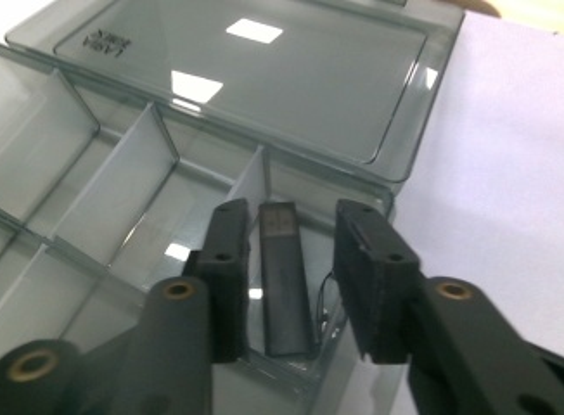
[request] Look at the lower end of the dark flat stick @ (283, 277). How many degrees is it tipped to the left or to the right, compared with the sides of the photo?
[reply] right by 5 degrees
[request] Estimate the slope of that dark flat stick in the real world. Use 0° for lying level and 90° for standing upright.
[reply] 2 degrees
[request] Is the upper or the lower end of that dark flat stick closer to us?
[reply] lower
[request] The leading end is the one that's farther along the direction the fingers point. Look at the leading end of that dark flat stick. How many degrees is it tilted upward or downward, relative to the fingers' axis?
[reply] up by 45 degrees
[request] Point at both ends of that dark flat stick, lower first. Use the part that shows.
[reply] (291, 359) and (277, 201)
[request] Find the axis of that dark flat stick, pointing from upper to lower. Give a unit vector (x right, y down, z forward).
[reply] (0.08, 0.89, -0.45)
